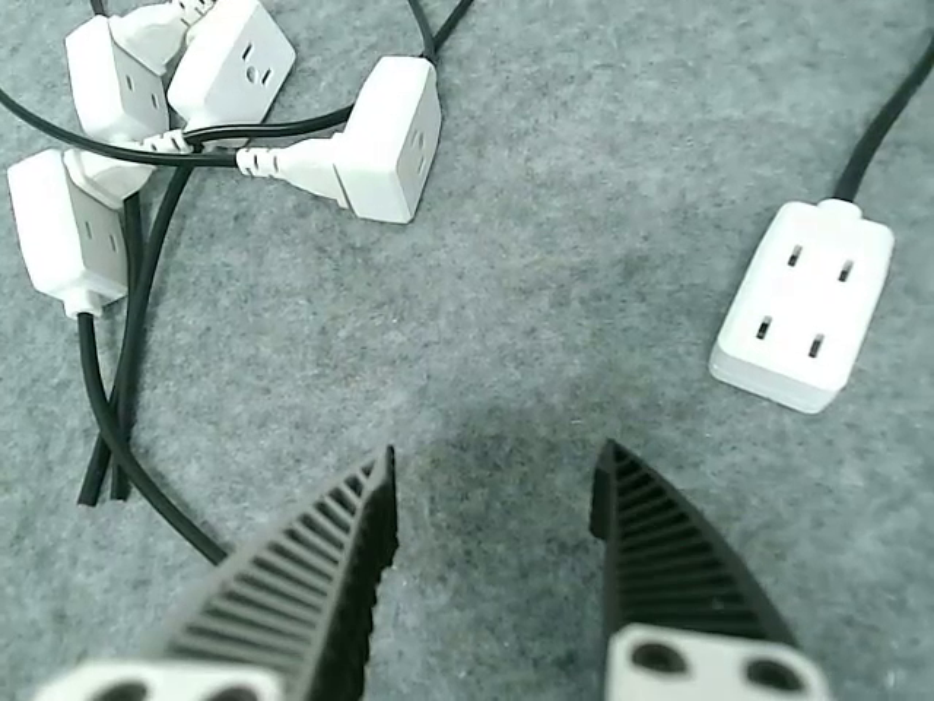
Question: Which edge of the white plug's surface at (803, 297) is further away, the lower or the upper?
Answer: the upper edge

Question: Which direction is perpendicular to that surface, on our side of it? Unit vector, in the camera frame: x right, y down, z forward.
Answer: x=-0.20, y=-0.40, z=-0.89

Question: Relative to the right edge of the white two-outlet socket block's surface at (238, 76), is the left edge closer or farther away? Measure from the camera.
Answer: closer

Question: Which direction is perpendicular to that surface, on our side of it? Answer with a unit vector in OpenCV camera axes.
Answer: x=0.87, y=0.20, z=-0.46

